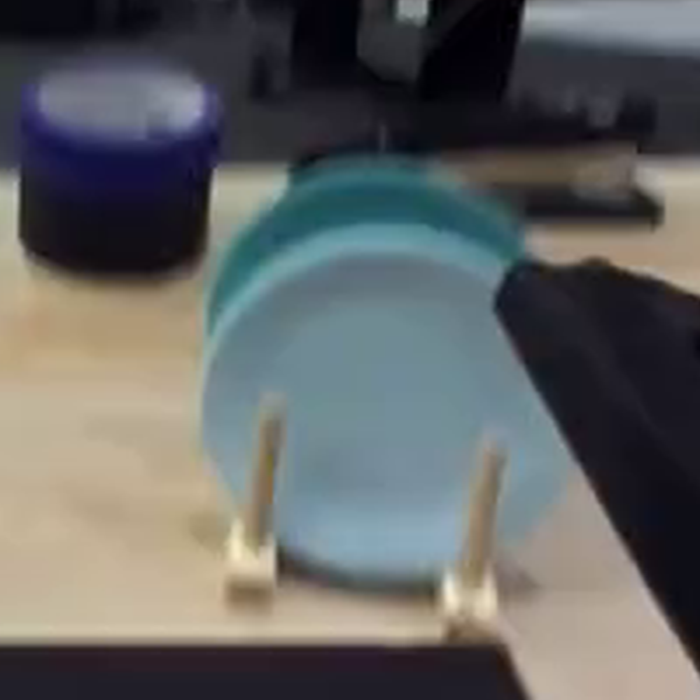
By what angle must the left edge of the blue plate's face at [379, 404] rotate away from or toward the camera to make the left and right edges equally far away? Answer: turn it away from the camera by 8 degrees
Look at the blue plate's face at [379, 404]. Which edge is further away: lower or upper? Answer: the lower edge
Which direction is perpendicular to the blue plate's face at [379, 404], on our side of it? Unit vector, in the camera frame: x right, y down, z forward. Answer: [0.11, 0.38, -0.92]
